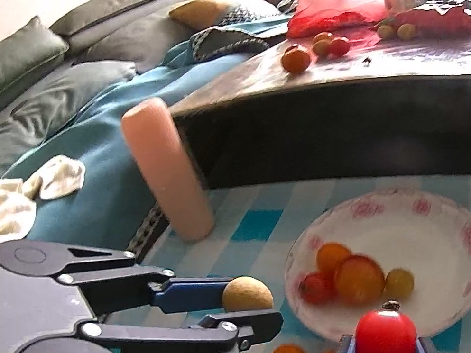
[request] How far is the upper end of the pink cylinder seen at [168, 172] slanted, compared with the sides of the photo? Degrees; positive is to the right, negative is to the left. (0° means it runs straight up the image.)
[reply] -26
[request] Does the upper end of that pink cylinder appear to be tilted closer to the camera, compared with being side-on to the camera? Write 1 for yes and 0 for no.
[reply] 1
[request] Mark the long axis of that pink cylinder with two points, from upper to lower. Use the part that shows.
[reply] [138, 104] and [202, 238]
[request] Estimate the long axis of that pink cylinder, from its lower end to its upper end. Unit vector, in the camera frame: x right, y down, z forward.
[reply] [-0.35, -0.83, -0.45]
